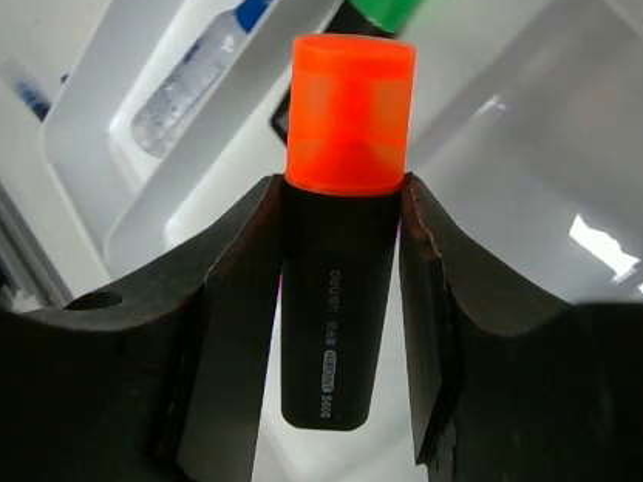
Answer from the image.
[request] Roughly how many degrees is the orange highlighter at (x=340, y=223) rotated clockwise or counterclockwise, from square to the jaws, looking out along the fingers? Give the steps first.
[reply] Ends: upper (x=352, y=35); lower (x=327, y=428)
Axis, lower to upper (right, down, forward): x=0.04, y=-0.89, z=-0.45
Fingers: x=0.05, y=-0.88, z=0.47
Result: 4 degrees clockwise
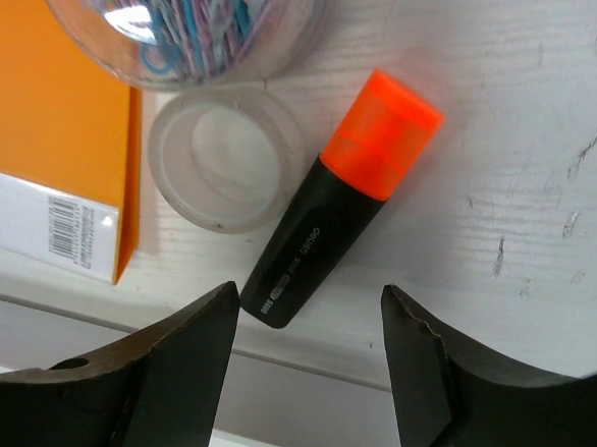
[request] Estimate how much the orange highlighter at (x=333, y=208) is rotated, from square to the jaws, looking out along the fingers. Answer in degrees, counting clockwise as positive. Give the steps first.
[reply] Ends: upper (x=414, y=92); lower (x=256, y=318)
Axis, lower to upper (right, down, forward): x=0.48, y=-0.73, z=-0.48
Fingers: x=0.05, y=-0.73, z=0.68
Result: 31
